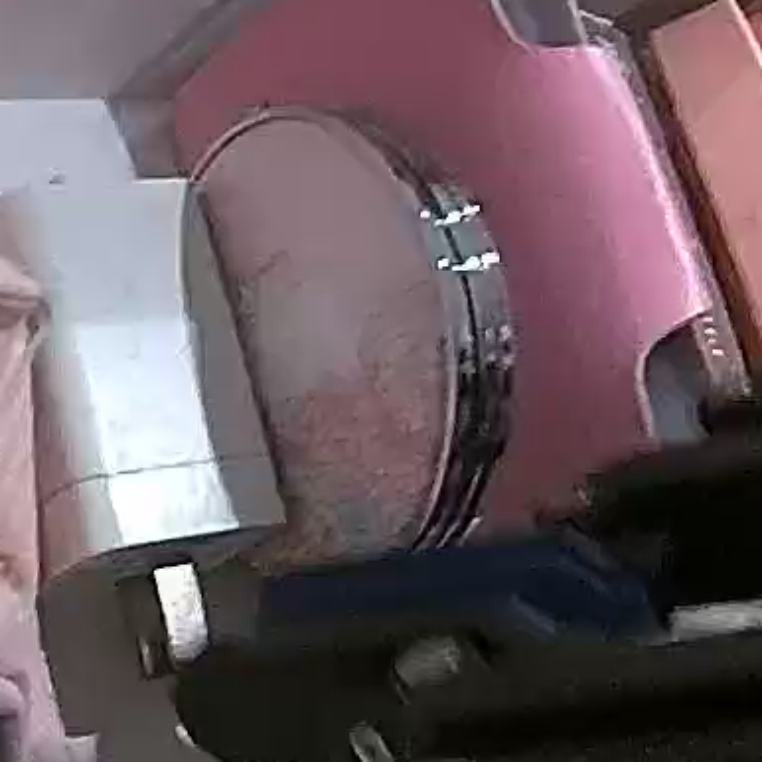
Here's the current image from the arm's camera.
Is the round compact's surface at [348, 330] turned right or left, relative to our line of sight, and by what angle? 31 deg left.
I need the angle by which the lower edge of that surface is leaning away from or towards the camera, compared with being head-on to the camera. 8 deg towards the camera.
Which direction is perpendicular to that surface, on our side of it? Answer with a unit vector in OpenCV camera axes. x=-0.49, y=-0.09, z=-0.87
